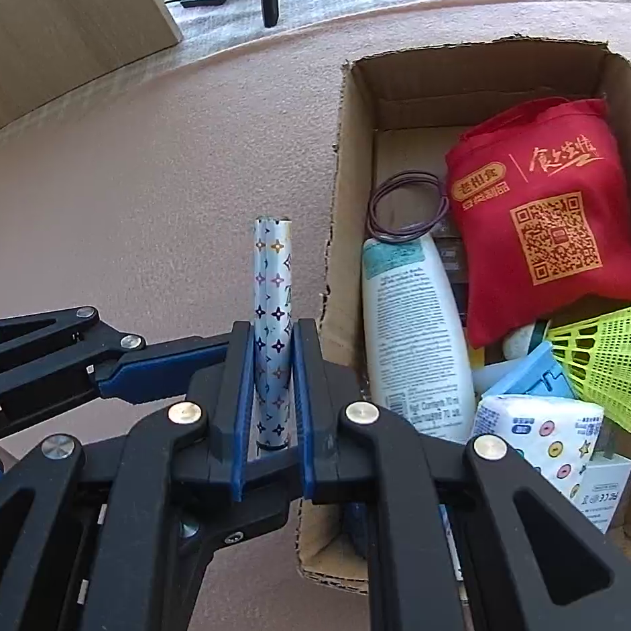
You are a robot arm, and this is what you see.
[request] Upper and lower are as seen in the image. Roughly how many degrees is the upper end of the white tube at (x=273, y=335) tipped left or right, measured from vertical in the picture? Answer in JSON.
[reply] {"direction": "left", "degrees": 1}
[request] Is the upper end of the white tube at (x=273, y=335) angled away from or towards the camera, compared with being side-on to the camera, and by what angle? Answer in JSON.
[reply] {"direction": "towards", "degrees": 8}
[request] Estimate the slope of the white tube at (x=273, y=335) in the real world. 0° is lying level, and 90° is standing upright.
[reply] 18°
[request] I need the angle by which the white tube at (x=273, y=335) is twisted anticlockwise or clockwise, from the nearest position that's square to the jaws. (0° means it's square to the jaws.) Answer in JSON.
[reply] {"direction": "anticlockwise", "degrees": 1}
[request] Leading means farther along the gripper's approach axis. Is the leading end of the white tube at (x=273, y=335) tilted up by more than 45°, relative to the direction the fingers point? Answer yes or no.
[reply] Yes
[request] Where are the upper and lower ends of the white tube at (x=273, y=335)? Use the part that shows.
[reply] (x=271, y=216) and (x=275, y=454)
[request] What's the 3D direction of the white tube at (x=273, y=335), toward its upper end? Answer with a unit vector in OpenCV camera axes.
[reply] x=-0.02, y=-1.00, z=-0.08
